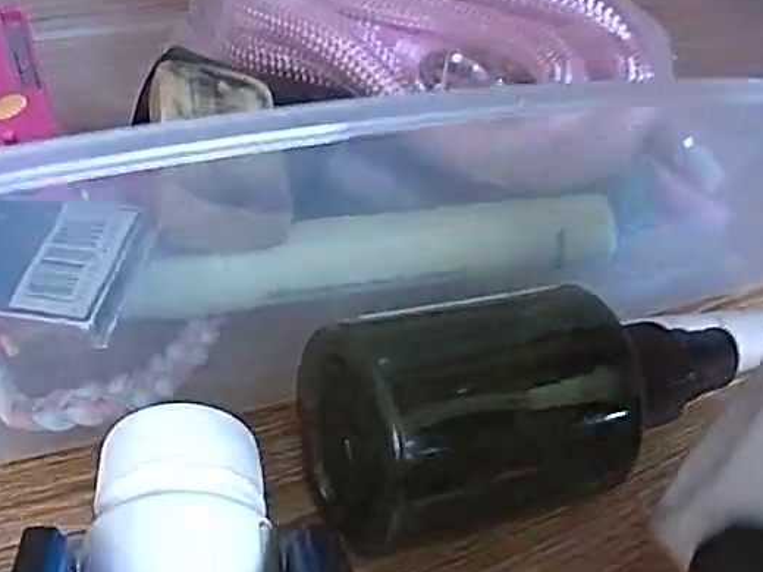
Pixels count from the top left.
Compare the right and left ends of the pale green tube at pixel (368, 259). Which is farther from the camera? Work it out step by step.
Ends: right (616, 225); left (119, 296)
Axis, left to right (right, down, forward): x=0.86, y=-0.14, z=0.49
Result: right

